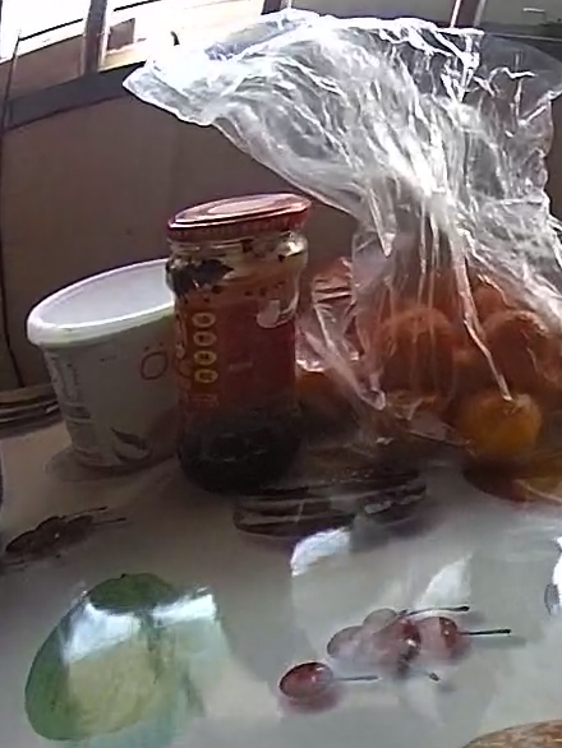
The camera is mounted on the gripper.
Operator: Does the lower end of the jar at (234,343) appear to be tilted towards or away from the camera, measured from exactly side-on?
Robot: Away
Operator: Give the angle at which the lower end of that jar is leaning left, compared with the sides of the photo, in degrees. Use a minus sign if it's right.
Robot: -1
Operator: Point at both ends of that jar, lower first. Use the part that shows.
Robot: (242,490) and (238,196)
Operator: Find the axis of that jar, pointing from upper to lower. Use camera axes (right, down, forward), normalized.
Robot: (0.06, 0.92, 0.38)
